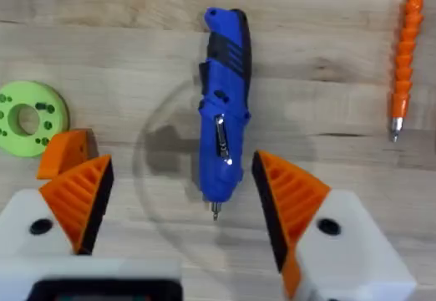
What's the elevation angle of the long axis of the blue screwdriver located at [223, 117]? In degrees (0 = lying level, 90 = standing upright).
3°
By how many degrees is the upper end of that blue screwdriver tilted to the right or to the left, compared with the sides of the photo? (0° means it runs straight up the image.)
4° right
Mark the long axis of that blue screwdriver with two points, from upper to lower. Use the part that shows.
[230, 7] and [217, 220]
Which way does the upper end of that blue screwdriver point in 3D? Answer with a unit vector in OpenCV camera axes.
(0.06, -0.99, -0.08)
